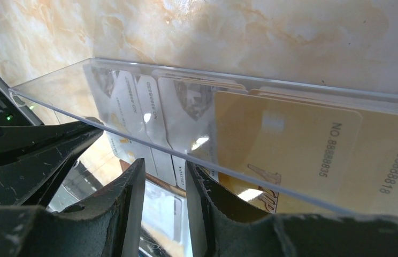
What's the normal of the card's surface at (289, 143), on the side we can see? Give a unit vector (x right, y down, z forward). x=-0.55, y=0.29, z=-0.78
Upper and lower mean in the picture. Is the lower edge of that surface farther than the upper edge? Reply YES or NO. YES
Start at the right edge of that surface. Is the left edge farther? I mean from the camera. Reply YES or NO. YES
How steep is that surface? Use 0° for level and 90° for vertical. 15 degrees
